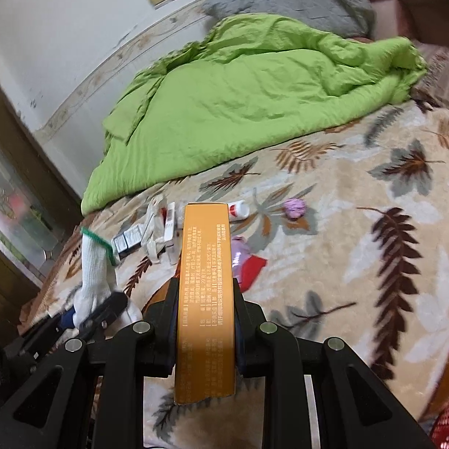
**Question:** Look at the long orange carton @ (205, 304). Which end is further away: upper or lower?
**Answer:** The upper end

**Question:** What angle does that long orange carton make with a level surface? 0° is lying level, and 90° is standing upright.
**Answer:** 17°

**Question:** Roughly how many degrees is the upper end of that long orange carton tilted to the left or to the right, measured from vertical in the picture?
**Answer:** 1° to the left

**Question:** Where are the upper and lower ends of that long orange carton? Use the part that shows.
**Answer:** (203, 202) and (207, 405)

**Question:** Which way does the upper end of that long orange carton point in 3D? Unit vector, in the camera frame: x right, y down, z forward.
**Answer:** (-0.07, -0.81, 0.58)

